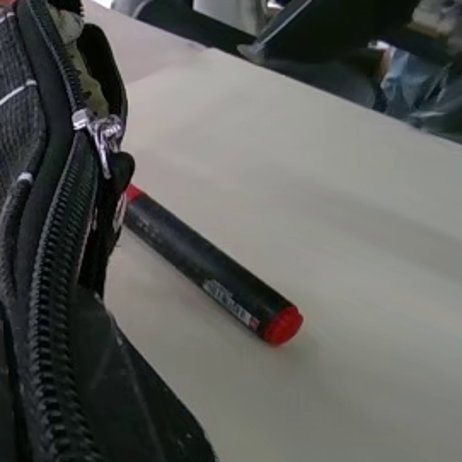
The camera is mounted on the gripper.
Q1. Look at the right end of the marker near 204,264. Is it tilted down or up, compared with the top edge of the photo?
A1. down

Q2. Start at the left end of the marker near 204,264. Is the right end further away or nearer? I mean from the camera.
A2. nearer

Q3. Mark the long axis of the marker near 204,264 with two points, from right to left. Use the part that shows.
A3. 293,336 and 121,197

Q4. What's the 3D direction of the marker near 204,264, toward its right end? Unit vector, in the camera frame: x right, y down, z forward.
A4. x=0.70, y=0.55, z=-0.46

